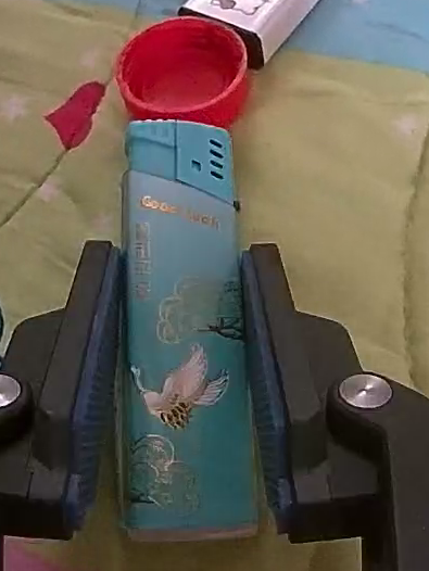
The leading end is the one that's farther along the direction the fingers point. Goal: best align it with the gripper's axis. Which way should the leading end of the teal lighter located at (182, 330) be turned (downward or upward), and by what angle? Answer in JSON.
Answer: {"turn": "down", "degrees": 37}
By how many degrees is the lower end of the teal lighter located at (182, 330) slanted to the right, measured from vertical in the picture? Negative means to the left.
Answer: 3
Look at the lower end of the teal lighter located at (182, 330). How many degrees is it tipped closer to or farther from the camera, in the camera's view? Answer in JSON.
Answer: {"direction": "closer", "degrees": 19}
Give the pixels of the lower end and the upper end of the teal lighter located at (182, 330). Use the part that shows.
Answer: (194, 539) and (170, 119)
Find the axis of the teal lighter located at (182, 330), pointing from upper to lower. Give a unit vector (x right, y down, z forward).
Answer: [0.07, 0.93, -0.36]
